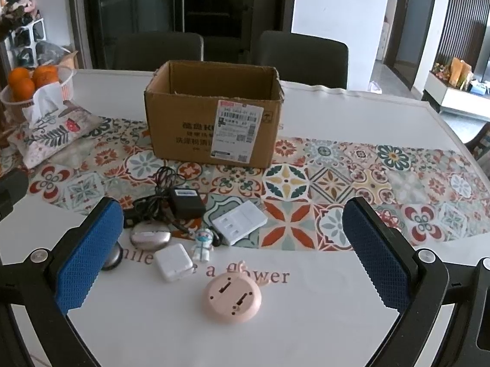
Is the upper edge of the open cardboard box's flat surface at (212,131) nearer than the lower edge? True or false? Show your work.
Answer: Normal (right, down, forward): [-0.06, 0.74, -0.67]
Result: True
